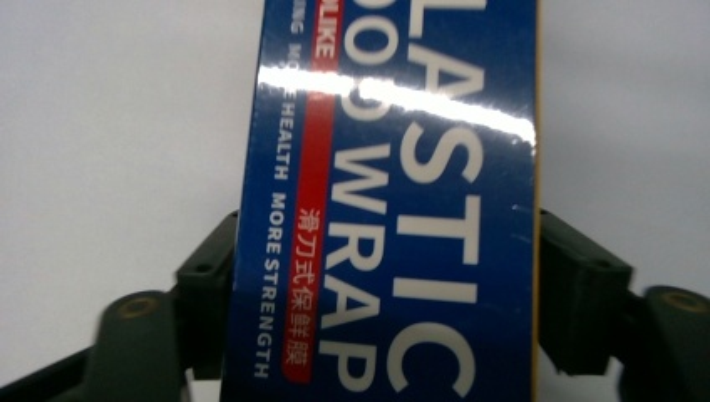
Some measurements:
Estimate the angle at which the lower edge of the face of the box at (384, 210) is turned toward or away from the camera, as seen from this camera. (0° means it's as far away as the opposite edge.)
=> toward by 3 degrees
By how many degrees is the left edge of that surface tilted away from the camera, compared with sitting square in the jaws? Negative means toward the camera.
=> 7
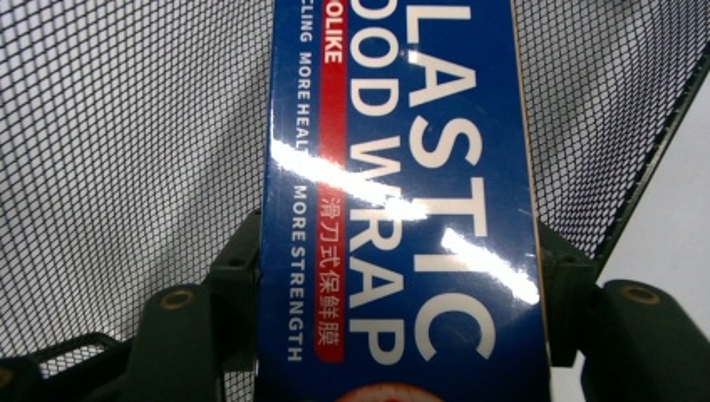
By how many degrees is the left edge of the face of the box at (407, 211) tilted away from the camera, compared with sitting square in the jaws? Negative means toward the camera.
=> 1
